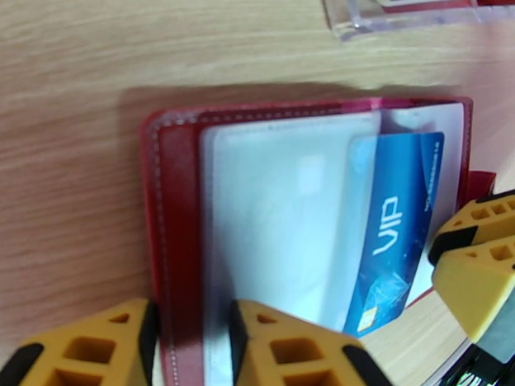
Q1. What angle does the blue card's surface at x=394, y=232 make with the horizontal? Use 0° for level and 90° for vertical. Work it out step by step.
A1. Normal (right, down, forward): (0.43, 0.31, -0.85)
Up: (0.49, 0.28, -0.83)
Result: 4°

